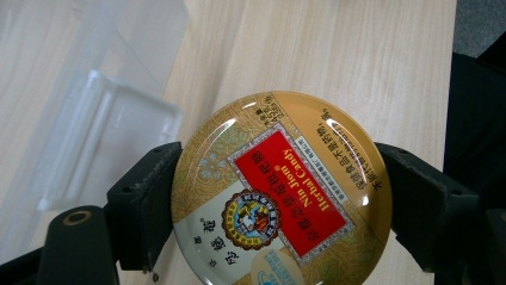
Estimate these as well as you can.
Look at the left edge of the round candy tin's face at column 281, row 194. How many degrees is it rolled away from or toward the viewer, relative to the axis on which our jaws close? away by 2 deg
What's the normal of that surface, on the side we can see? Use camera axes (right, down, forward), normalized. (-0.03, -0.09, -1.00)
